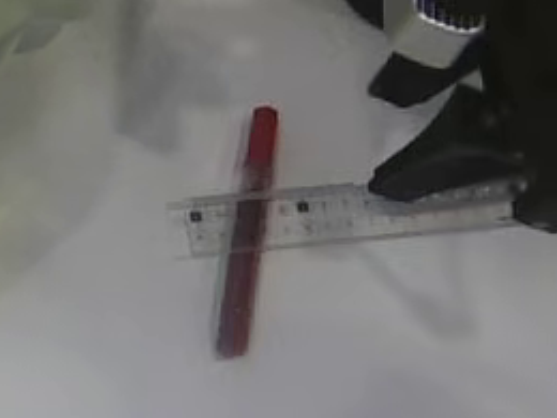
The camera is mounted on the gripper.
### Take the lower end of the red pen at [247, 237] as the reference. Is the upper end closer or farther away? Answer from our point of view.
farther away

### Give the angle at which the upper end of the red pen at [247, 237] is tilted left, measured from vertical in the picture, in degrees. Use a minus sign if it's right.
-9

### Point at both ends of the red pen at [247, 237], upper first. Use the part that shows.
[267, 108] and [229, 359]

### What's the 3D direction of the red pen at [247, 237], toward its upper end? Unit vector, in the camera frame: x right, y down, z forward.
x=0.08, y=-0.83, z=0.55

